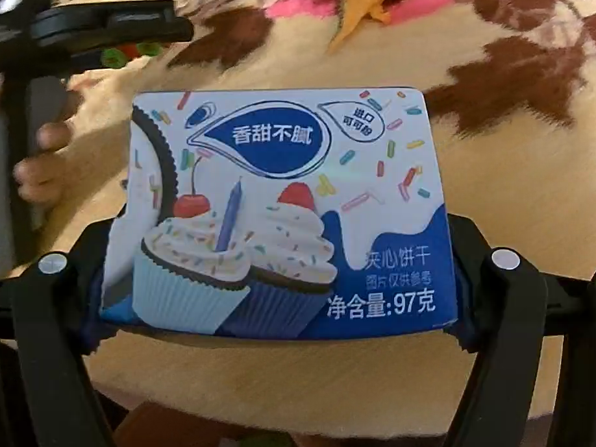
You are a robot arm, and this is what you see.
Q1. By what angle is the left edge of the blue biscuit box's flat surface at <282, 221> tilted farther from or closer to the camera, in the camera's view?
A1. 4 degrees farther from the camera

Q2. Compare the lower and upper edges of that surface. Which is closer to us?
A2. the lower edge

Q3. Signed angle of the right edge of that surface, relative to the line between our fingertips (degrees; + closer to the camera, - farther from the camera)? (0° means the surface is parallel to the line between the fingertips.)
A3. 4

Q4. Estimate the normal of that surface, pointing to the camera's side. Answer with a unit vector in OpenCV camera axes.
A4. x=-0.04, y=-0.24, z=-0.97

